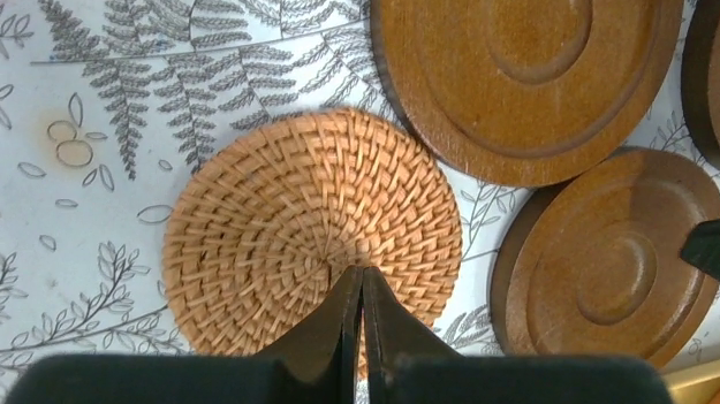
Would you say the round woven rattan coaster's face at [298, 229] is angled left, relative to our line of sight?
No.
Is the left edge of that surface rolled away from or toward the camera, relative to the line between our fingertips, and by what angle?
17 deg toward the camera.
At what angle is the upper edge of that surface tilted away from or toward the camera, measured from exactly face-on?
16 deg toward the camera.
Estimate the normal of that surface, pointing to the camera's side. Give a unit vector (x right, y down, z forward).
x=0.27, y=0.22, z=-0.94
